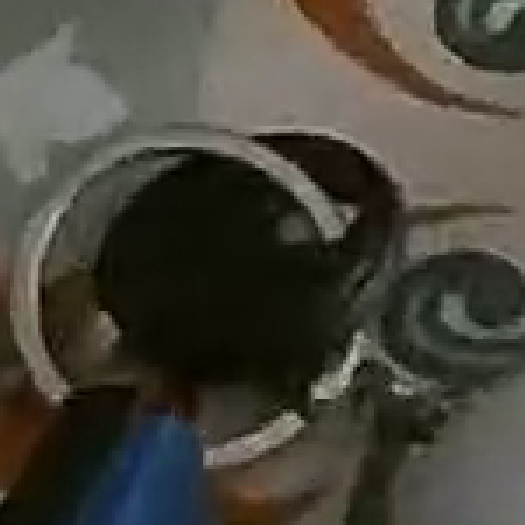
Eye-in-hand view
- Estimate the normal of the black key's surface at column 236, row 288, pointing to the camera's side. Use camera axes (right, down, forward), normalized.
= x=-0.20, y=-0.50, z=-0.84
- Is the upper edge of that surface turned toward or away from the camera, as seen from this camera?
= away
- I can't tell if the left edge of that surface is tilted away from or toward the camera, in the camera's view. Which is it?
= away
